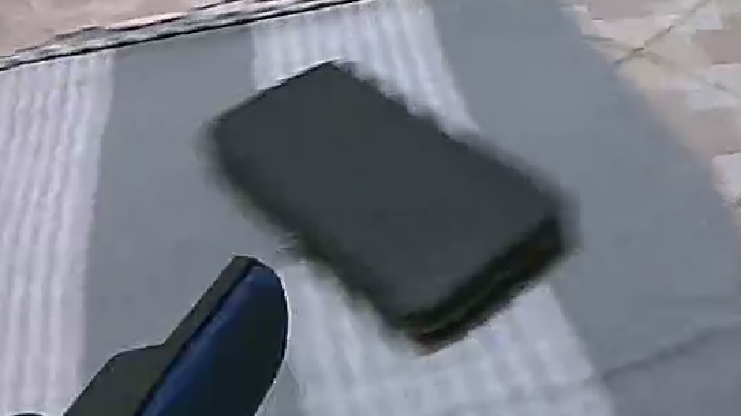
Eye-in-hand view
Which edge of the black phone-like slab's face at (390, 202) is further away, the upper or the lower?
Upper.

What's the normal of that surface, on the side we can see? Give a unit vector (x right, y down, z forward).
(-0.18, -0.71, -0.68)

